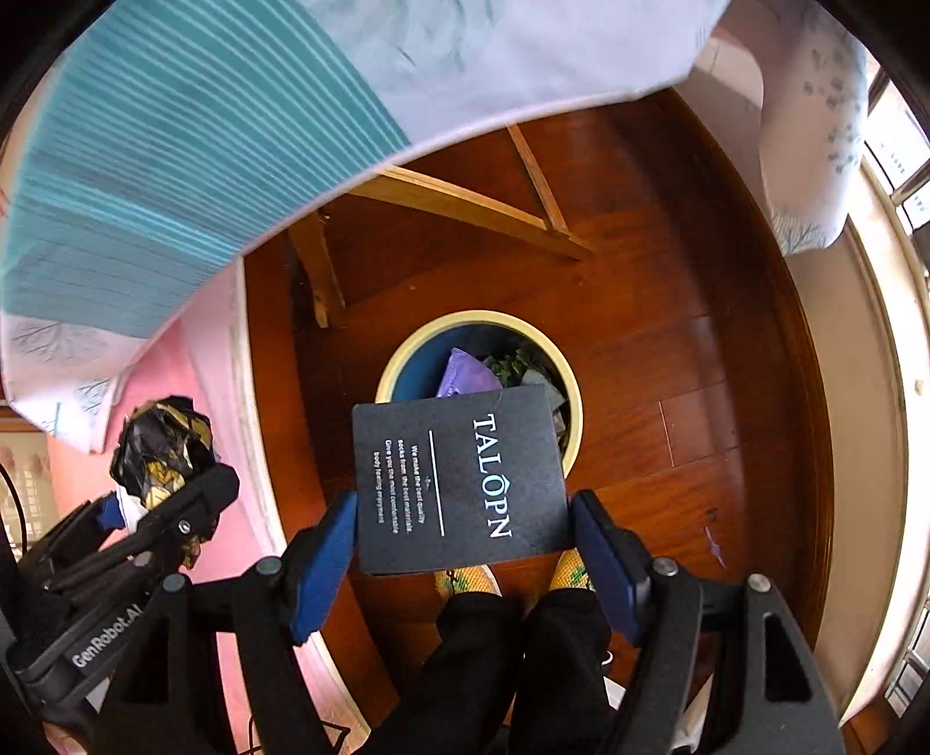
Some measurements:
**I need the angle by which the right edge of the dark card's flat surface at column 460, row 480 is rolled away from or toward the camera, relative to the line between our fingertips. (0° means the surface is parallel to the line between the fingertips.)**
0°

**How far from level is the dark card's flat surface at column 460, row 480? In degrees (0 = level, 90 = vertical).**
26°

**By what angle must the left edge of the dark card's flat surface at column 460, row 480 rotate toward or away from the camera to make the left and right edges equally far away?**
turn it toward the camera by 1°

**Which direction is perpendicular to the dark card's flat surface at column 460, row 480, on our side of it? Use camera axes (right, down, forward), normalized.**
x=0.00, y=-0.39, z=-0.92

